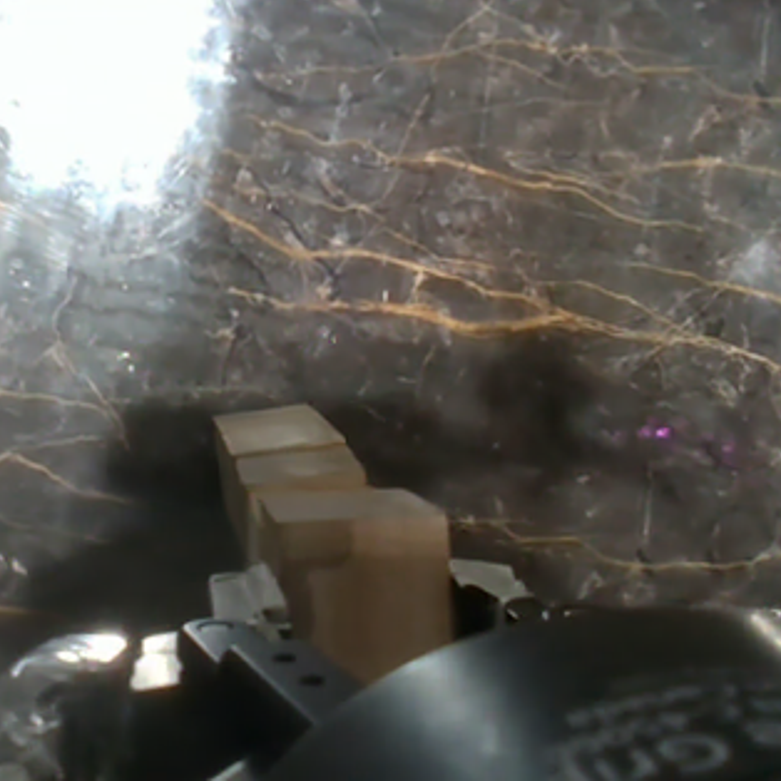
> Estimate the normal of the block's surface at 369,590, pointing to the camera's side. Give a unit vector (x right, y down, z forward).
[0.16, -0.02, -0.99]
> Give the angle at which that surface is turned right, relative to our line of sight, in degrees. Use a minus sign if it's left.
8
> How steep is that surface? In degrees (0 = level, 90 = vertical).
10 degrees.
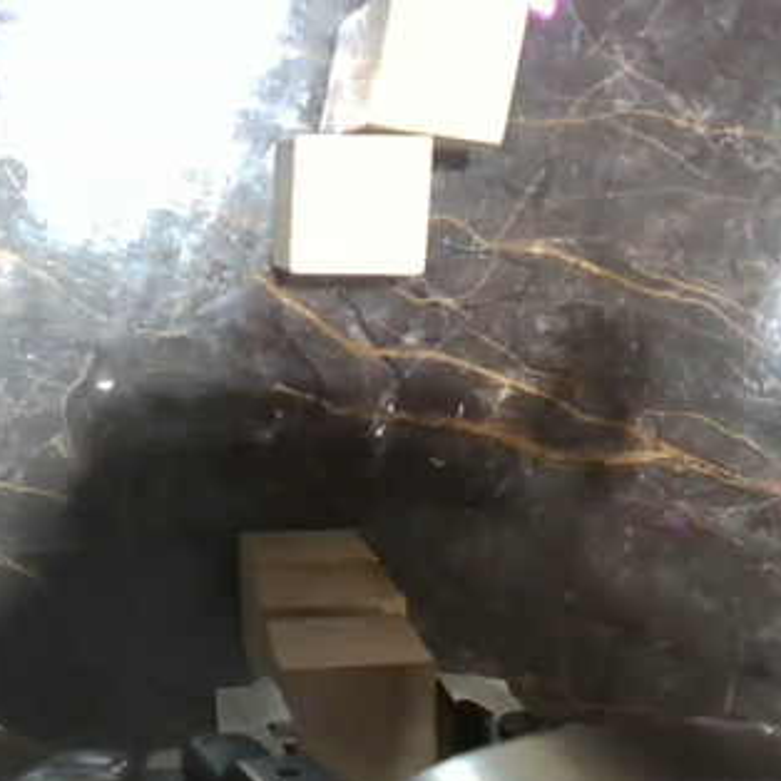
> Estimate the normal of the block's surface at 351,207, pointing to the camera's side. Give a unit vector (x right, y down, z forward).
[0.24, 0.14, -0.96]
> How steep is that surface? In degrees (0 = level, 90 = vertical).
1 degree.
